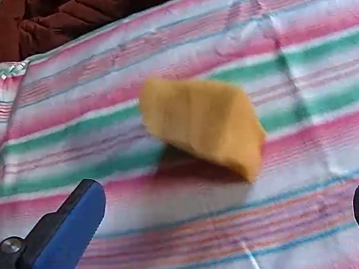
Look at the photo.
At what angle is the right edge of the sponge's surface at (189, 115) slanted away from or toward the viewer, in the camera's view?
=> 28° toward the viewer
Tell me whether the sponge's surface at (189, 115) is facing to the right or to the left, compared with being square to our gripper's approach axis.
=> To the left
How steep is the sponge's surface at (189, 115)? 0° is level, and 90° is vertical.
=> 14°
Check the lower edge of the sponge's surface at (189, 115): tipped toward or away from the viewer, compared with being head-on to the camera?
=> Toward the viewer
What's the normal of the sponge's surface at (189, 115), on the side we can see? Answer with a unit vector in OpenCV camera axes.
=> (-0.49, -0.20, -0.85)
